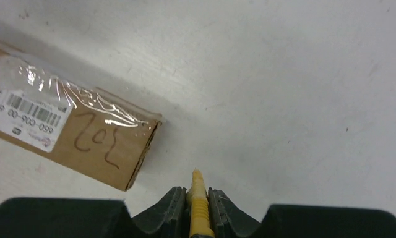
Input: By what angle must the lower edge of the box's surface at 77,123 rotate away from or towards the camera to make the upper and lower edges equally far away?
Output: Turn it towards the camera by 7°
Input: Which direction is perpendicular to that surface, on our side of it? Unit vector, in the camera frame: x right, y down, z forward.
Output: (0.13, 0.10, -0.99)
